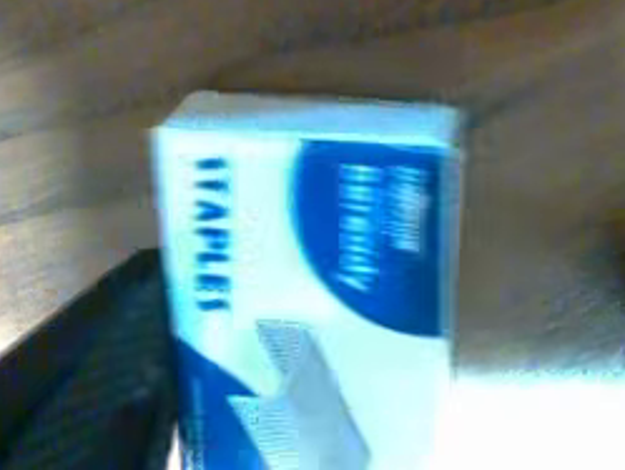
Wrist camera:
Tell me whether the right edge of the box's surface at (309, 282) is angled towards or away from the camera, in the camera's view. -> Towards.
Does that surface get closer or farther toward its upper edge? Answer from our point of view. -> Closer.
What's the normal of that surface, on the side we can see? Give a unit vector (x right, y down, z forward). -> x=-0.21, y=0.44, z=-0.87
